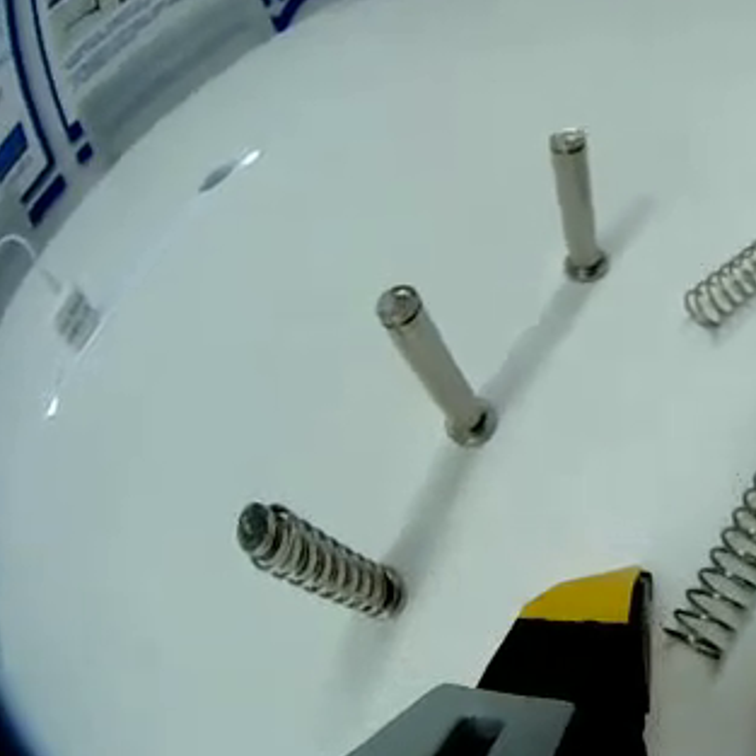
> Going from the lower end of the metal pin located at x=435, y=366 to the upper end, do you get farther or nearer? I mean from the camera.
Nearer
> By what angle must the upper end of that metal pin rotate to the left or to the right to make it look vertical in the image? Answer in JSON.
{"turn": "right", "degrees": 33}
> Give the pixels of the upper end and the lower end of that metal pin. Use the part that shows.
x=389, y=289 and x=486, y=441
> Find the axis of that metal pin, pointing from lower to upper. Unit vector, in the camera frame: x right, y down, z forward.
(-0.46, -0.55, -0.70)
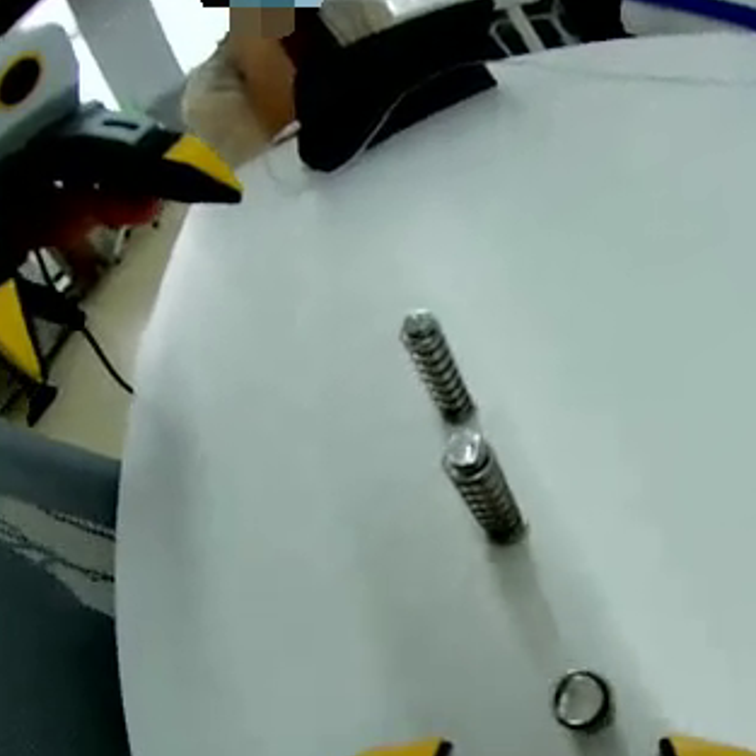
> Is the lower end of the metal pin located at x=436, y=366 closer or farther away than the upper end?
Farther away
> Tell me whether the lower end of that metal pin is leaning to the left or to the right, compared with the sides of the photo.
Right
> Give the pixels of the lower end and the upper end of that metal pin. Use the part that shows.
x=461, y=420 and x=412, y=312
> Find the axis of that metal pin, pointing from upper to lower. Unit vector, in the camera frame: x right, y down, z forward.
(0.39, 0.63, 0.67)
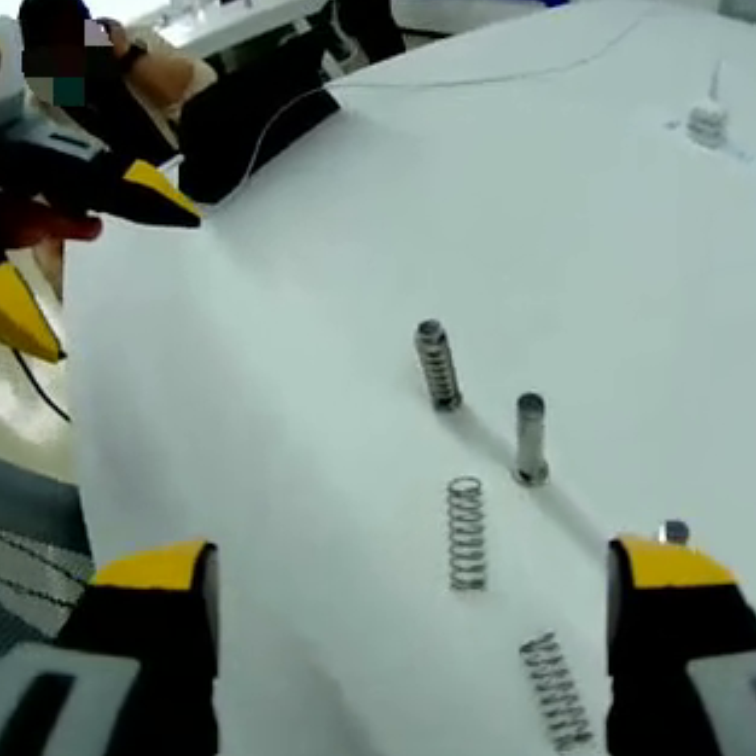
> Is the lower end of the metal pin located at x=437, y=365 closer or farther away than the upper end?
Farther away
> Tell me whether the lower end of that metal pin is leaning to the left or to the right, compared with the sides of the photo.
Right
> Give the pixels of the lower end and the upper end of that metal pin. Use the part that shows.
x=449, y=410 and x=426, y=320
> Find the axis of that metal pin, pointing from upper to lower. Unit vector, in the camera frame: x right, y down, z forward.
(0.24, 0.60, 0.76)
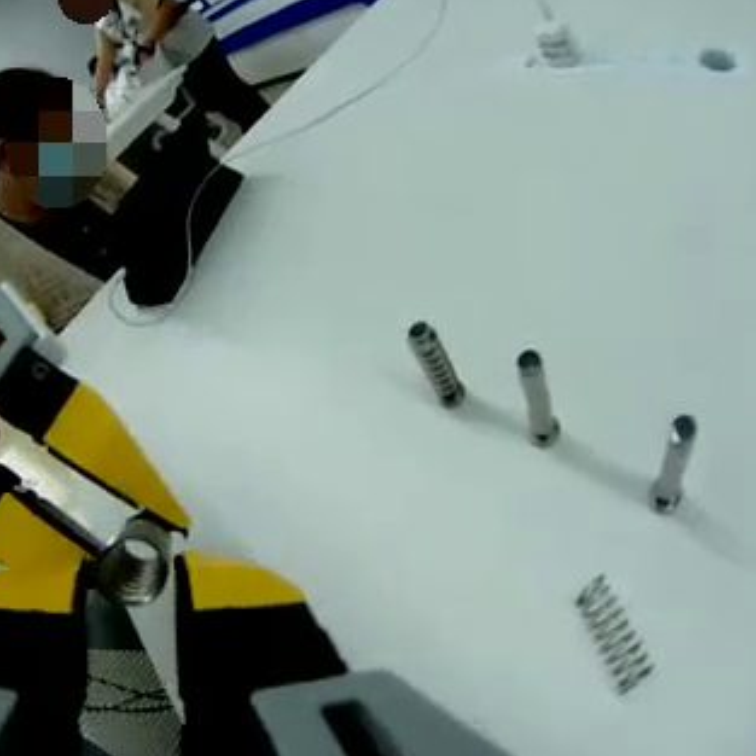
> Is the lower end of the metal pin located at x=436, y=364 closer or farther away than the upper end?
Farther away
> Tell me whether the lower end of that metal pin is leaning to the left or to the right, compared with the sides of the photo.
Right
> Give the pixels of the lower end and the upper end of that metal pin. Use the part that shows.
x=456, y=405 and x=414, y=323
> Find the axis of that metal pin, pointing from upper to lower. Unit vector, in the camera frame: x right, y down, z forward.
(0.40, 0.57, 0.72)
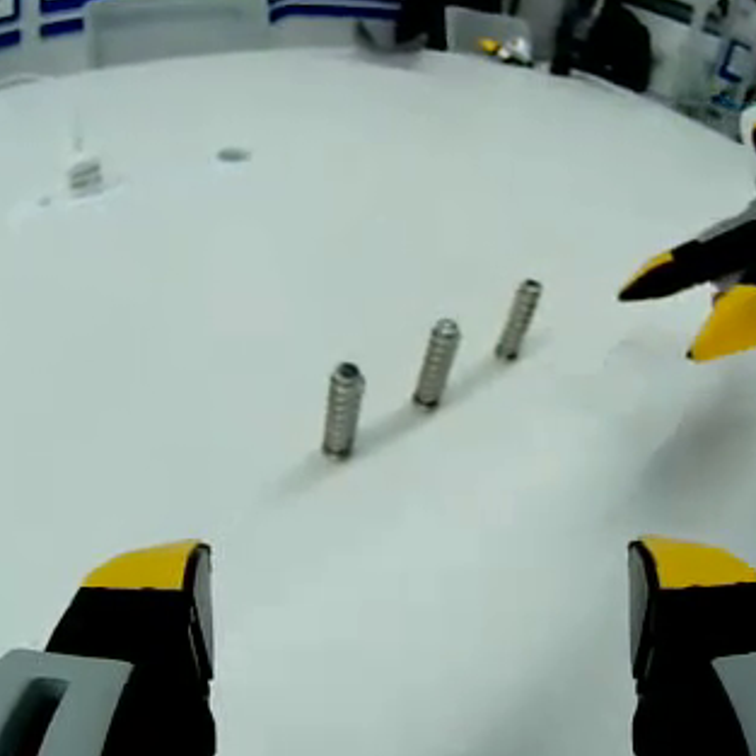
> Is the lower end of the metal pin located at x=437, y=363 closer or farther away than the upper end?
Farther away
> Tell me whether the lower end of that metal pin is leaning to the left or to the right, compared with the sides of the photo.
Left
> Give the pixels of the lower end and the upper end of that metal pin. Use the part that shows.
x=424, y=407 and x=450, y=320
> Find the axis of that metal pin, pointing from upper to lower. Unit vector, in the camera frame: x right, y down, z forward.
(-0.14, 0.69, 0.71)
